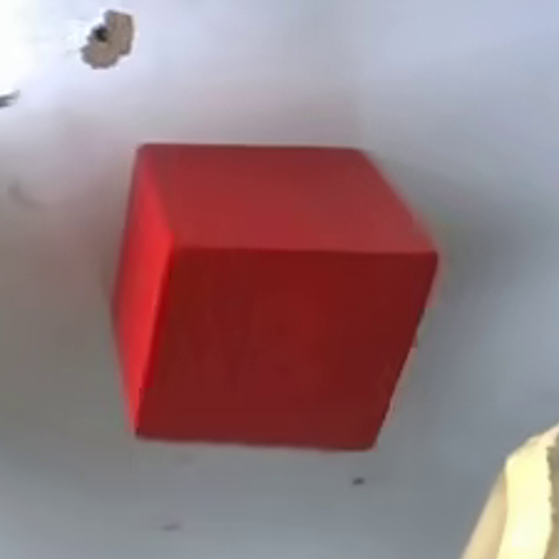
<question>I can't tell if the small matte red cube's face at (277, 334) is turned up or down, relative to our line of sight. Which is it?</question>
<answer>down</answer>
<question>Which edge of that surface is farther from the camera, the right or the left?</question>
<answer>the right edge</answer>
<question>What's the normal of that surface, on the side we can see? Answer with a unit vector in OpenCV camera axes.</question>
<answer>x=0.20, y=0.49, z=-0.85</answer>
